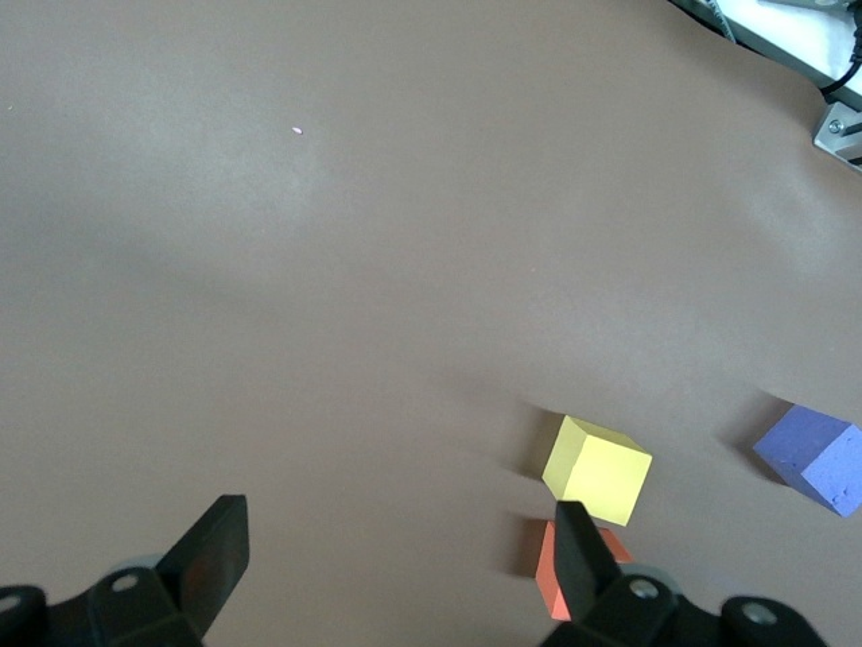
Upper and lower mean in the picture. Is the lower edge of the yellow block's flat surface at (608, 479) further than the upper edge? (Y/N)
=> Y
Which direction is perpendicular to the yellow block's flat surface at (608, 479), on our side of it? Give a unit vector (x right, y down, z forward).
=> (0.05, 0.11, -0.99)
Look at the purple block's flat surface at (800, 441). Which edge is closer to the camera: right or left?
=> The right edge.
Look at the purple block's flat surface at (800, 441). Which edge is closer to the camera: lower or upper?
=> The lower edge.
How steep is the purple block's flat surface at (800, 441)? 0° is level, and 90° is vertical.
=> 89 degrees.
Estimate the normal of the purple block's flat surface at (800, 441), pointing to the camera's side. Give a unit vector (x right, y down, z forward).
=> (-0.78, -0.61, -0.11)
